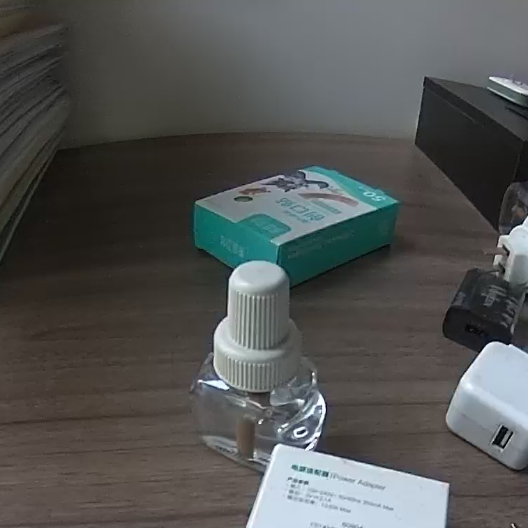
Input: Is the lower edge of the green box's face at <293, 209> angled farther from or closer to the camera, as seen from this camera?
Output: closer
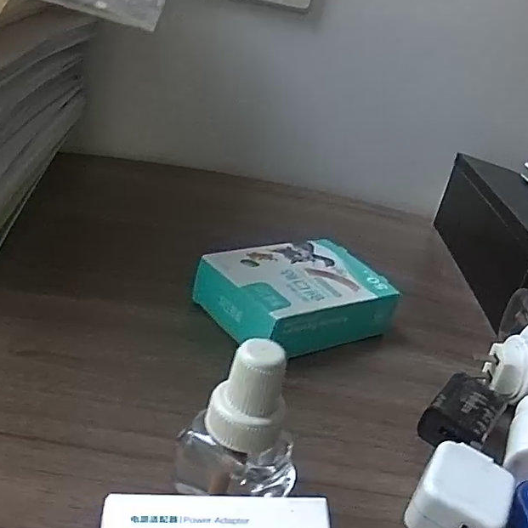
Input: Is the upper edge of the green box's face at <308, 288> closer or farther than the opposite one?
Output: farther
